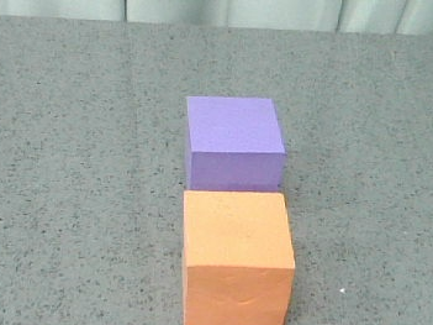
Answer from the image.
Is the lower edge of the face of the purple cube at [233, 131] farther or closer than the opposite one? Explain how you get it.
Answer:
Normal (right, down, forward): [0.07, -0.77, -0.63]
Result: closer
